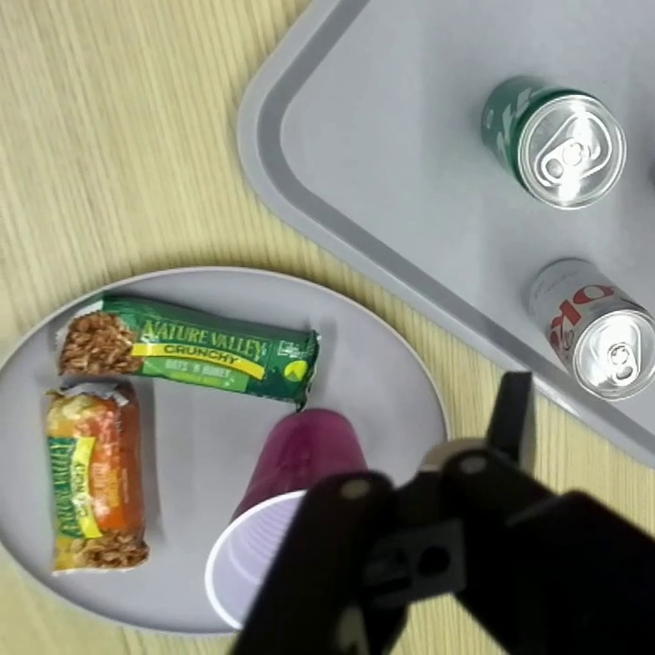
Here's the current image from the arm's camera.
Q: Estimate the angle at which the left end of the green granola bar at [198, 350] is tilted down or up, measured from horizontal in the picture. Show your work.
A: Ends: left [62, 324]; right [313, 372]
Result: 11° up
